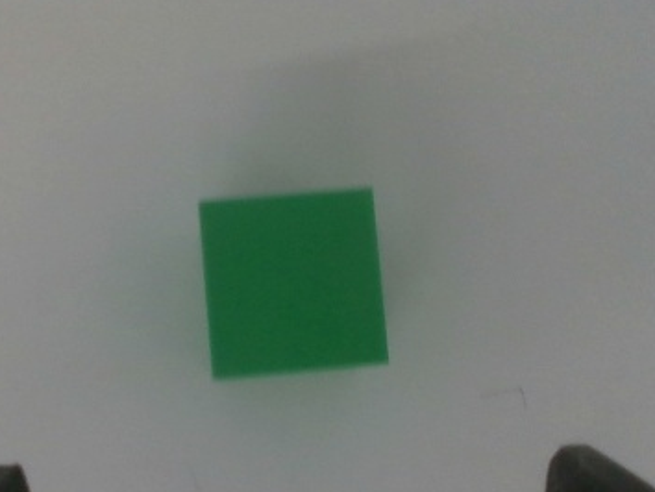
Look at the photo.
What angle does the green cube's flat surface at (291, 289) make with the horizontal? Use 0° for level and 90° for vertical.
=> 2°.
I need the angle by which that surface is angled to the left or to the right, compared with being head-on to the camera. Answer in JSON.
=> {"direction": "right", "degrees": 7}
